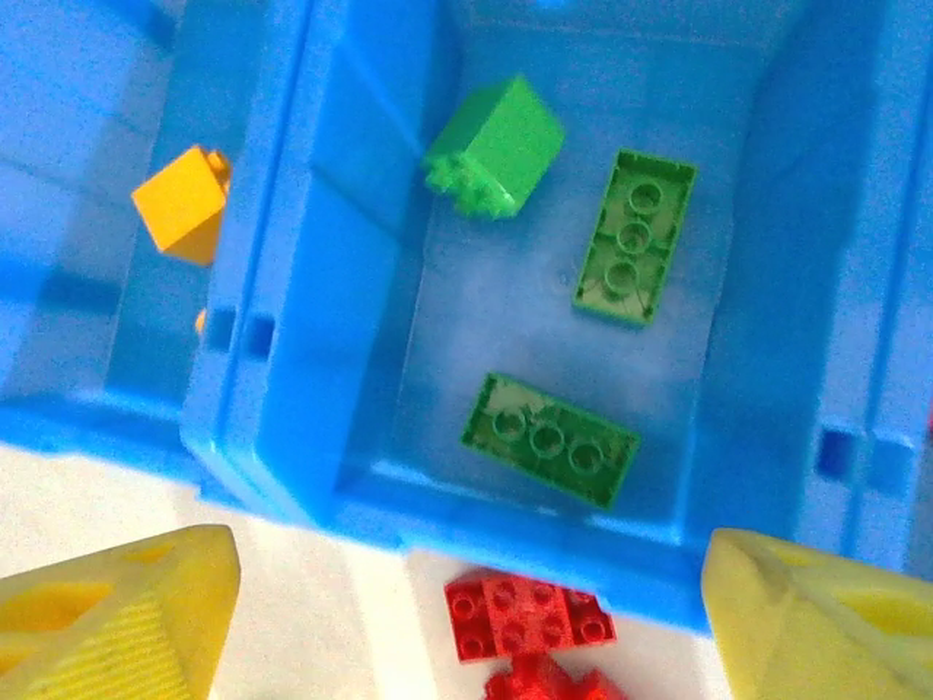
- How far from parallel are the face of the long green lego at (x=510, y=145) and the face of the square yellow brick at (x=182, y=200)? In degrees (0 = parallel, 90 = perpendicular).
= 43°
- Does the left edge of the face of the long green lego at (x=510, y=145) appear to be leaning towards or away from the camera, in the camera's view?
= towards
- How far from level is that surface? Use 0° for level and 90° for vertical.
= 44°
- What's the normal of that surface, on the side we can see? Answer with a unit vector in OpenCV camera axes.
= (0.54, 0.06, -0.84)
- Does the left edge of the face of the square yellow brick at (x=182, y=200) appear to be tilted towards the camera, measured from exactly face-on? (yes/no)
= no
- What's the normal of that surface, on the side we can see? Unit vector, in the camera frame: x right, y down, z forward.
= (-0.17, -0.05, -0.98)
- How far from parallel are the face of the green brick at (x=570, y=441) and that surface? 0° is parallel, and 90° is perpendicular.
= 4°
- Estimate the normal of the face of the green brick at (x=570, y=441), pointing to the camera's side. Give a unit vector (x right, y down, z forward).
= (-0.23, -0.06, -0.97)
